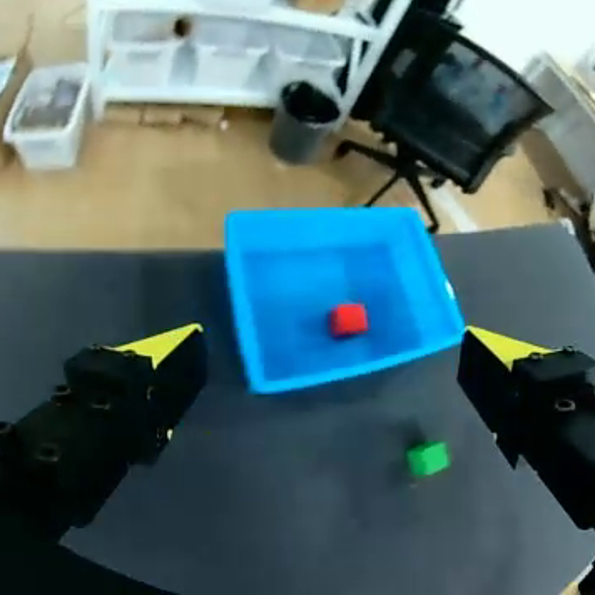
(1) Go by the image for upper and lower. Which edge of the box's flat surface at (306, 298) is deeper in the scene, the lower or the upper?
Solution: Upper
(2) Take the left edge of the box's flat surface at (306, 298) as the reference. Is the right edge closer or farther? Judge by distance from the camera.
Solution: Farther
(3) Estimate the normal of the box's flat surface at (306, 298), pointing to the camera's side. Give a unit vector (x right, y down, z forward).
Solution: [0.28, -0.33, -0.90]
